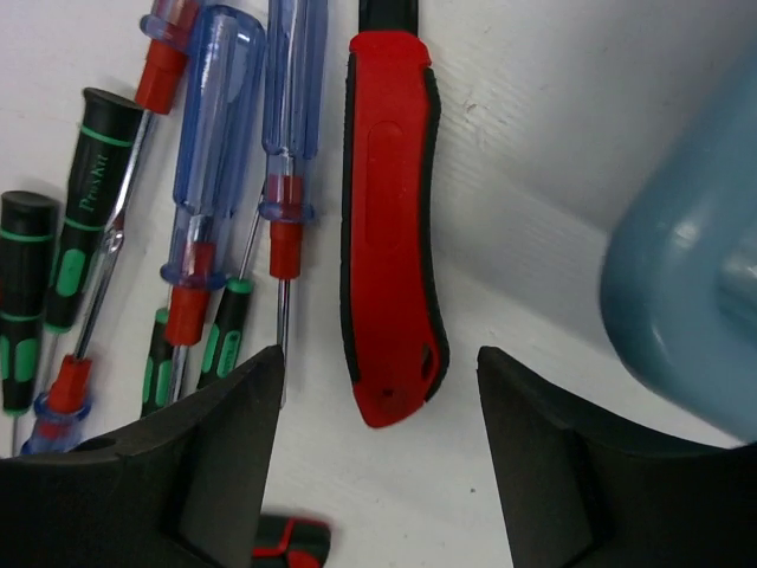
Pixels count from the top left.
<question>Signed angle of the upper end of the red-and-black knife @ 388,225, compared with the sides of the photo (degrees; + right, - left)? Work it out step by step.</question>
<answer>Ends: upper 387,0; lower 388,427
Result: 0</answer>
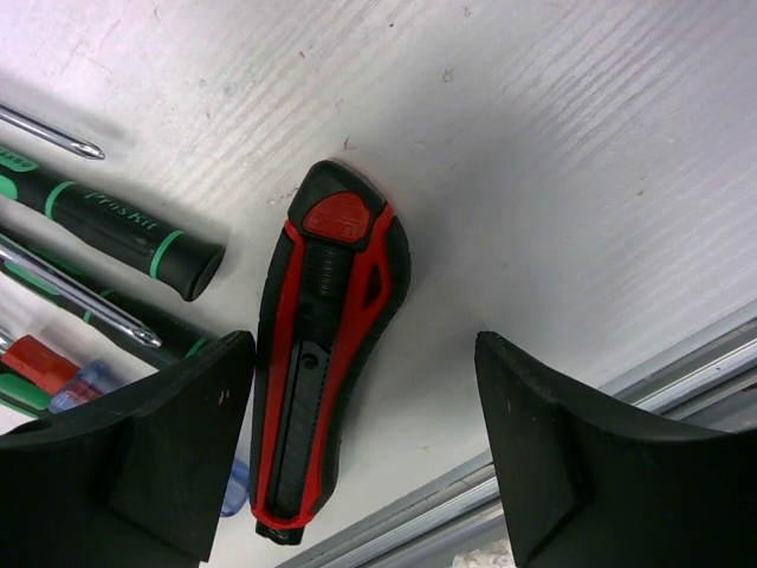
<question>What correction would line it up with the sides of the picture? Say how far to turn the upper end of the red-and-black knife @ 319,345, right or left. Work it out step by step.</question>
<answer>Ends: upper 356,167; lower 277,543
Result: turn it 12 degrees left</answer>
